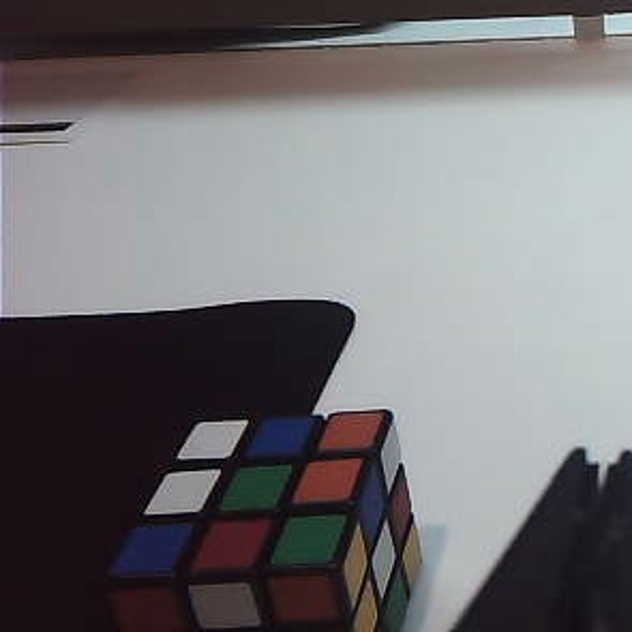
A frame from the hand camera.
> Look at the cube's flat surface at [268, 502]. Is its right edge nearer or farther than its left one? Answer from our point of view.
nearer
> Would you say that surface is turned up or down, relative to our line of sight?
up
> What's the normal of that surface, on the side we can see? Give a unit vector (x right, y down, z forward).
[-0.21, -0.82, -0.54]
